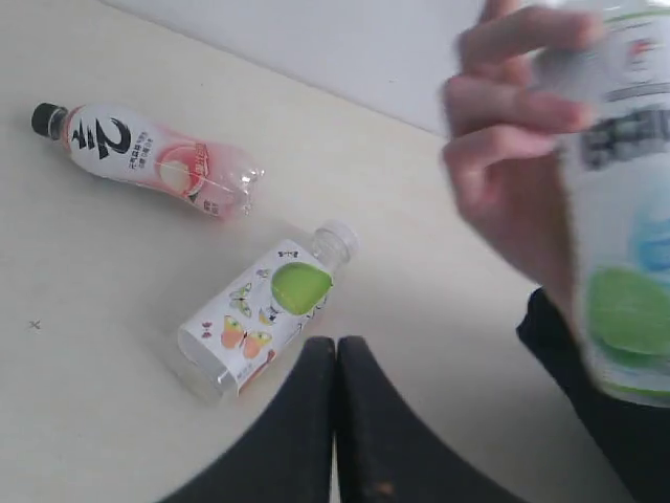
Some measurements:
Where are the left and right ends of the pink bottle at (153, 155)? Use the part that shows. (34, 111) and (255, 193)
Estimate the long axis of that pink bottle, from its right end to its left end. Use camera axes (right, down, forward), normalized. [-0.94, -0.35, -0.02]
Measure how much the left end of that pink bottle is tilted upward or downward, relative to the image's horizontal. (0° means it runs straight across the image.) Upward by 20°.
